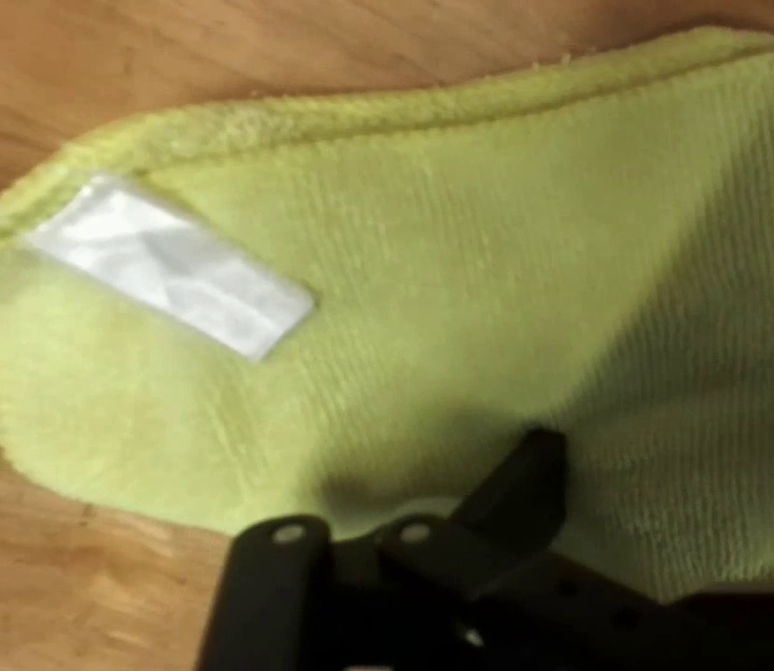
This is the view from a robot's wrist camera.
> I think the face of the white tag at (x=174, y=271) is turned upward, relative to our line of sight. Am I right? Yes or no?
no
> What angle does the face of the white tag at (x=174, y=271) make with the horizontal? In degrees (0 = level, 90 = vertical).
2 degrees
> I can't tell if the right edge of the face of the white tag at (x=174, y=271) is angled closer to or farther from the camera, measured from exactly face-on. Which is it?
closer
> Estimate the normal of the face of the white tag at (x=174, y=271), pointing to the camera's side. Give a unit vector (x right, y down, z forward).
[-0.15, 0.36, -0.92]
